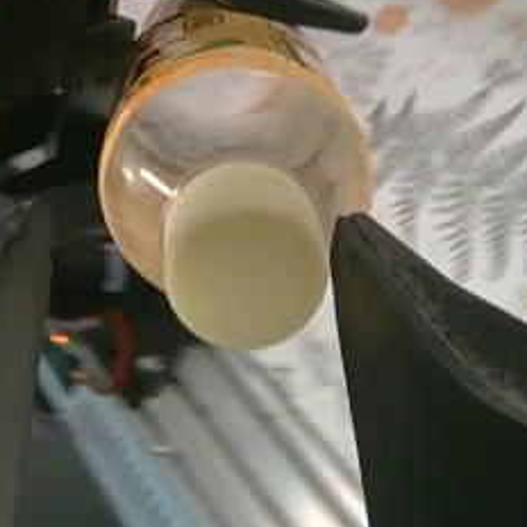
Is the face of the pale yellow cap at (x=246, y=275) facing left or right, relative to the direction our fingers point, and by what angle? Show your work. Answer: Normal (right, down, forward): [0.10, 0.35, -0.93]
Fingers: [-0.04, -0.86, 0.51]
Result: Right by 3 degrees.
